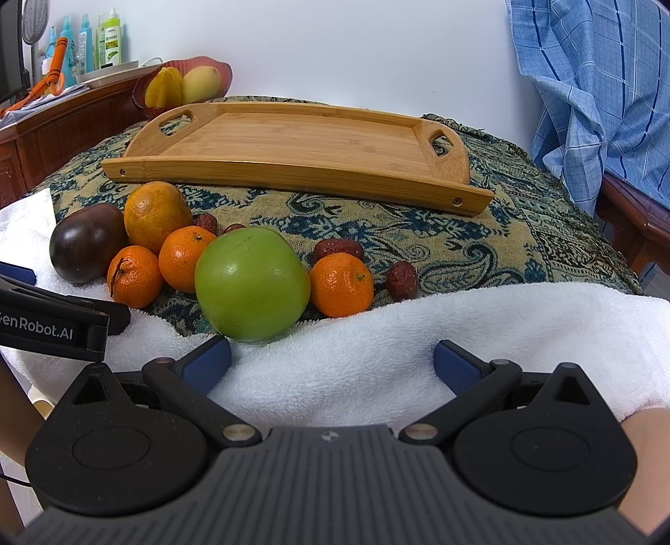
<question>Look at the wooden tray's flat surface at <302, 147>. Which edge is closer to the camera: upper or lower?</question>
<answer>lower</answer>
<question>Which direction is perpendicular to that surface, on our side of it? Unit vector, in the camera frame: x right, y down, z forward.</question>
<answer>x=0.08, y=-0.75, z=-0.65</answer>
